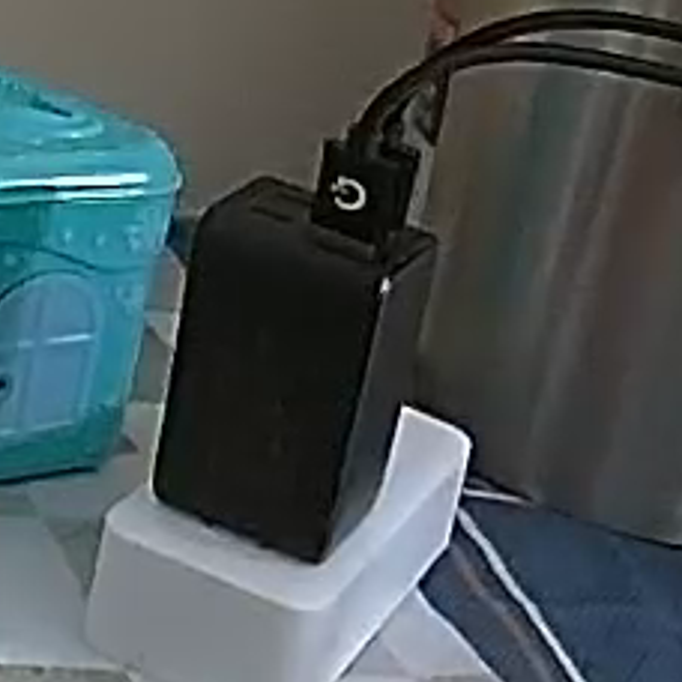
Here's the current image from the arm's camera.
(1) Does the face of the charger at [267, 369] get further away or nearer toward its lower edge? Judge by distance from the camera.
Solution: Further away
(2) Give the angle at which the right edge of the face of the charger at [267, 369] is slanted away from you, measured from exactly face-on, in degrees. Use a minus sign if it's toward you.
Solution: -21
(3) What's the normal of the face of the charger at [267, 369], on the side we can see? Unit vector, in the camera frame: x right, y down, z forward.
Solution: (-0.30, 0.31, -0.90)
